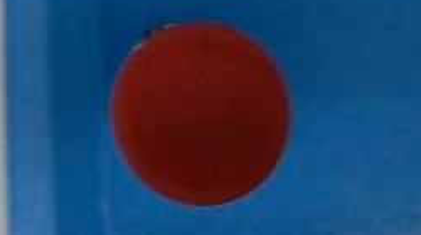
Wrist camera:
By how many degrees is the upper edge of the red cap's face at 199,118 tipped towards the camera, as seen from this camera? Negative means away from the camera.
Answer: 3
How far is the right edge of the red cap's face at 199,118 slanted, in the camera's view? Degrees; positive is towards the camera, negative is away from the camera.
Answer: -3
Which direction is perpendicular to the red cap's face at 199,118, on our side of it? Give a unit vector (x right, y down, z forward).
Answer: x=0.07, y=0.05, z=-1.00
